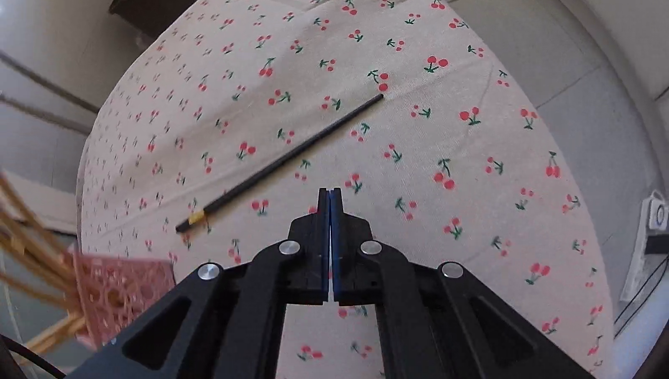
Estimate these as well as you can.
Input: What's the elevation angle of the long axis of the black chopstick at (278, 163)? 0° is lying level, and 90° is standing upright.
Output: 0°
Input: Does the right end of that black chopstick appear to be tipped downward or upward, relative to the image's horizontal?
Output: up
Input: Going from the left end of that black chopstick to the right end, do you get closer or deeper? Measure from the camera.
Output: closer
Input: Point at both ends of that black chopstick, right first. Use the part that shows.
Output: (382, 94) and (176, 231)
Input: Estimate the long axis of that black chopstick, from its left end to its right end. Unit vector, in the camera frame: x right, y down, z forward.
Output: (0.83, -0.52, -0.19)
